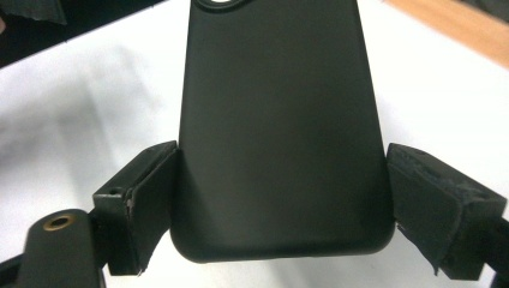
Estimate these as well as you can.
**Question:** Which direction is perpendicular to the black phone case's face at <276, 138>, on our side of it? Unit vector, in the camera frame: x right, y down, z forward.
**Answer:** x=-0.08, y=-0.24, z=-0.97

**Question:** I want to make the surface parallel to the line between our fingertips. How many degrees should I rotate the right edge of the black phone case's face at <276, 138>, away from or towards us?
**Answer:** Turn it 5 degrees away from us.

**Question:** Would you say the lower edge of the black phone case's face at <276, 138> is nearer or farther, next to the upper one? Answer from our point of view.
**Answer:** Nearer.

